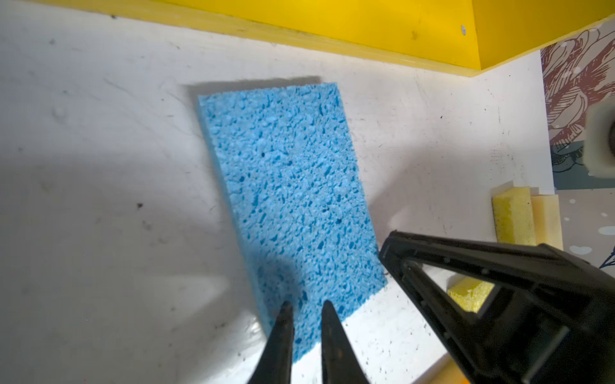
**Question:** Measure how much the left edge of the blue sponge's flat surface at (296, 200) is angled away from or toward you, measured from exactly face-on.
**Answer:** 27° toward.

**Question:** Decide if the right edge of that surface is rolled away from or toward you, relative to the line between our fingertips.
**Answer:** Away.

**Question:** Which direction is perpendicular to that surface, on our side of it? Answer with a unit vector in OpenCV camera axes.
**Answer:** [0.50, -0.03, -0.87]

